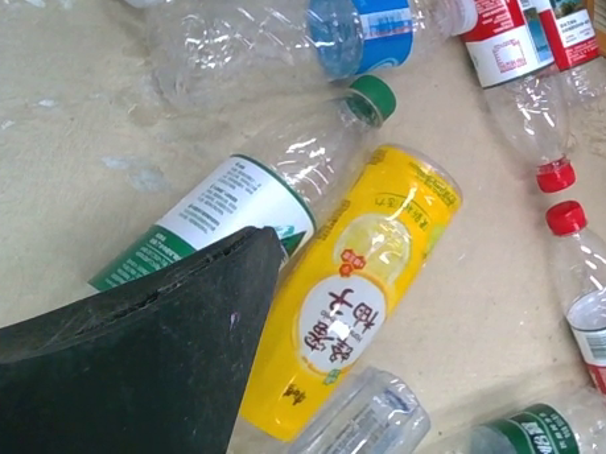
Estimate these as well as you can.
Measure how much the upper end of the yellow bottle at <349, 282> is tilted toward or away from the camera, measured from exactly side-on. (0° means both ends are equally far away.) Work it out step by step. Ends: upper <431, 161>; lower <254, 424>
Axis, lower to upper (right, down, forward): (0.57, -0.81, 0.13)
Result: away by 6 degrees
